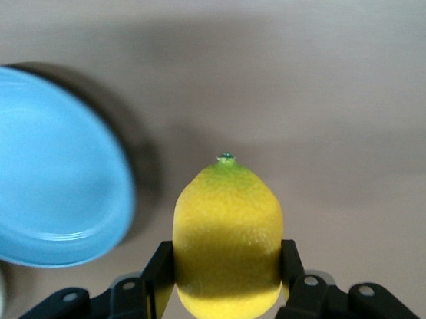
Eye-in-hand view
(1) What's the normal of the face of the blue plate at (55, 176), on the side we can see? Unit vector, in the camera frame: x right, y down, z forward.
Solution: x=-0.17, y=0.42, z=-0.89
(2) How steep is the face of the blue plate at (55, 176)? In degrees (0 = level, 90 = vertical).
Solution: 2°.
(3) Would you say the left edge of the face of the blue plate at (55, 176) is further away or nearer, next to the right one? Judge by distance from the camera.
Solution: Further away.
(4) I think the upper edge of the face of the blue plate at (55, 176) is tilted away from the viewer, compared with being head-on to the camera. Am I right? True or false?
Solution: False.
